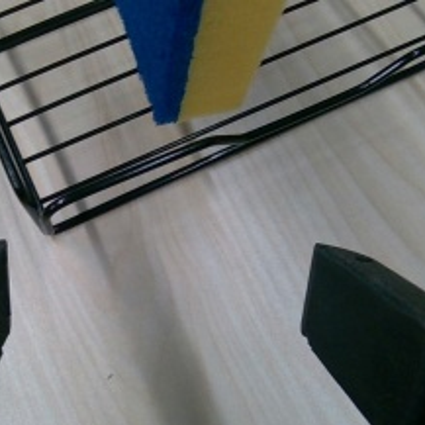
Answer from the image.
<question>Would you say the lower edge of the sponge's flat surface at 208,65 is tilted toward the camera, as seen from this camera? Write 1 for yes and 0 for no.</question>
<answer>0</answer>
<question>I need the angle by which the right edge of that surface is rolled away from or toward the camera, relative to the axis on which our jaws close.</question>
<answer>Away from the camera by 10 deg.</answer>
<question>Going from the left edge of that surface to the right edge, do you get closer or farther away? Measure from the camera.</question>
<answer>Farther away.</answer>
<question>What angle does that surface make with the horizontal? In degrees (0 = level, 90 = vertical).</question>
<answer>90 deg.</answer>
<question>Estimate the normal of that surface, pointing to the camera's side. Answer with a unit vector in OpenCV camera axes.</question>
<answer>(0.24, 0.92, -0.31)</answer>
